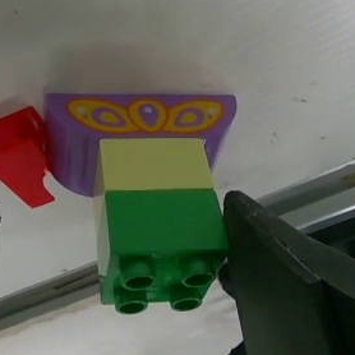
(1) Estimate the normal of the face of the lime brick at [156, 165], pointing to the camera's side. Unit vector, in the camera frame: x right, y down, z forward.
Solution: [0.17, -0.54, -0.82]
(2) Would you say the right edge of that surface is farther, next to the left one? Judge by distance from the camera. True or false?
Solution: true
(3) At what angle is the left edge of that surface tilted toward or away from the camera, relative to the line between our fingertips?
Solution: toward the camera by 6 degrees
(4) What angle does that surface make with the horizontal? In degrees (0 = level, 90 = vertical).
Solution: 85 degrees
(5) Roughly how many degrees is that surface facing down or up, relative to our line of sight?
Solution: up by 35 degrees
